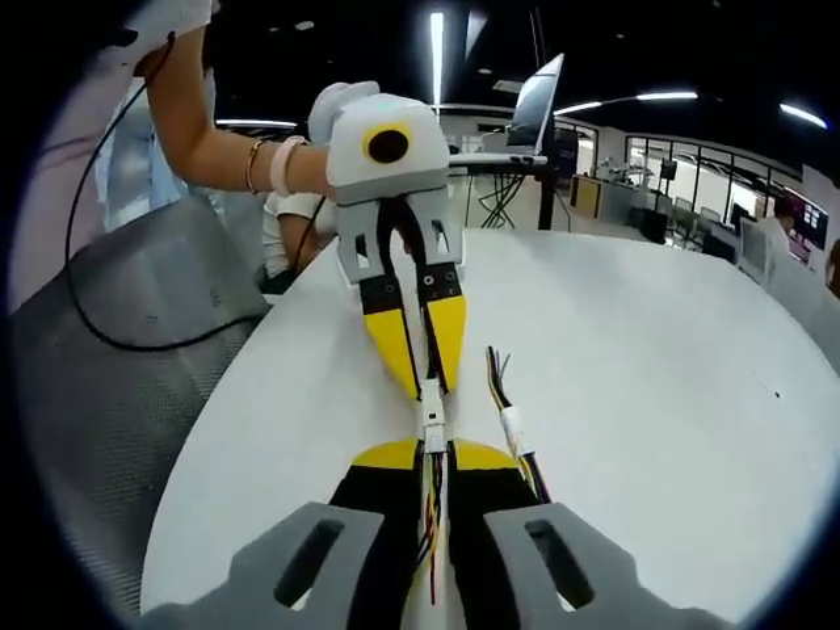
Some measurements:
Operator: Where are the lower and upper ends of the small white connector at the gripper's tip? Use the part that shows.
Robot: [436, 452] and [429, 379]
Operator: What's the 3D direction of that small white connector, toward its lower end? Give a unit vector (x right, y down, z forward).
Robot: (0.06, 0.79, -0.61)
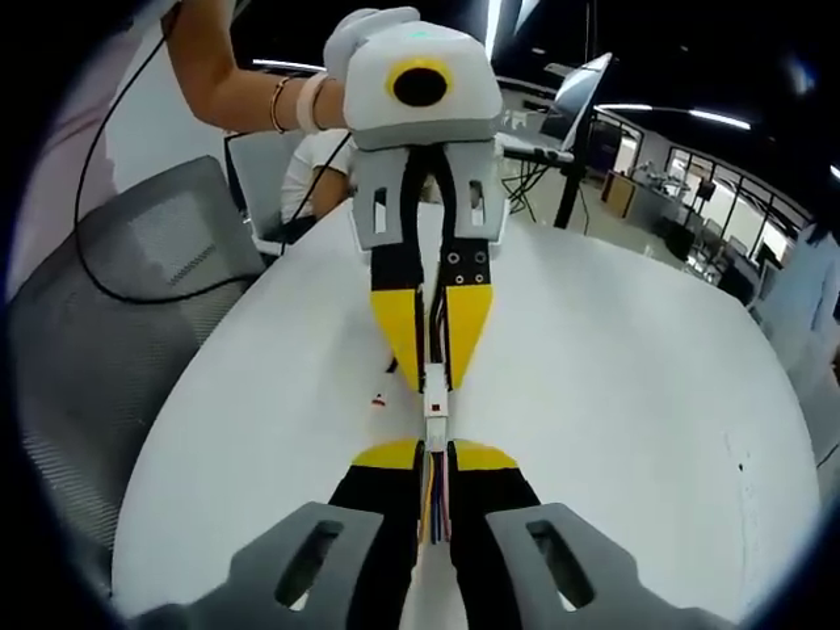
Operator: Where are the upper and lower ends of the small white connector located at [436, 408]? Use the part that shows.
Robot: [434, 364] and [437, 452]
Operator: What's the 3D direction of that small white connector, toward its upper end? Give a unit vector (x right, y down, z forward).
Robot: (-0.02, -0.97, 0.23)
